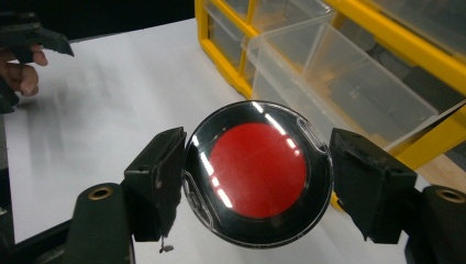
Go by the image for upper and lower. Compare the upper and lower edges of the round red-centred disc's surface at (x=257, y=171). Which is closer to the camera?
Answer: Lower
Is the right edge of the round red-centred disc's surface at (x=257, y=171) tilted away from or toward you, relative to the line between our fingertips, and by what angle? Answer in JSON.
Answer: {"direction": "none", "degrees": 0}
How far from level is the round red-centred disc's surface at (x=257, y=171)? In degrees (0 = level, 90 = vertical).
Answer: 15°
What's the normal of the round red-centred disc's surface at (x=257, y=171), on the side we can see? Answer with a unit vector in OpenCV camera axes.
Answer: [0.01, -0.37, -0.93]
